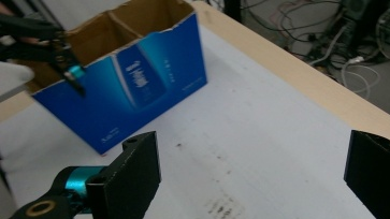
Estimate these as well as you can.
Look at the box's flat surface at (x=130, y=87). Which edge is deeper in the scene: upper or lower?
lower

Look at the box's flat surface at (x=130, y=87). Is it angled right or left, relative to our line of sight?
right

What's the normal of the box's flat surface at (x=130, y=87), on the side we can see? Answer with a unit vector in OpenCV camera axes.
[0.57, 0.59, -0.57]

